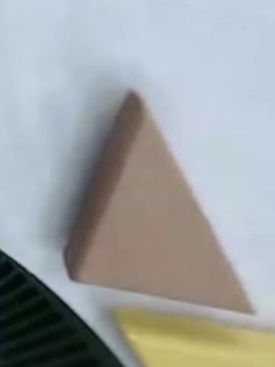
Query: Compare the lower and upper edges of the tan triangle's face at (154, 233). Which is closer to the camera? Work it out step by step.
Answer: Normal (right, down, forward): x=0.24, y=0.44, z=-0.87
Result: The upper edge.
